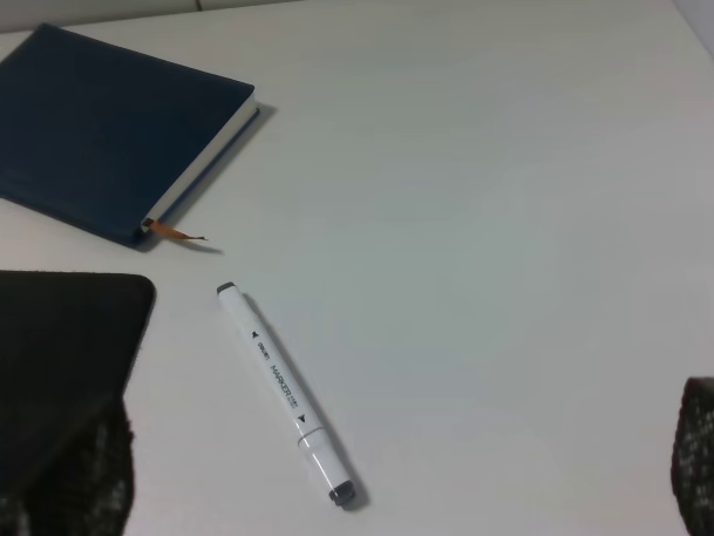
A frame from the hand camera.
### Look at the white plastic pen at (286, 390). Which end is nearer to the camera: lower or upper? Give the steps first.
Ends: upper (225, 283); lower (349, 502)
Axis, lower to upper (right, down, forward): (-0.49, -0.68, 0.54)
Result: The lower end

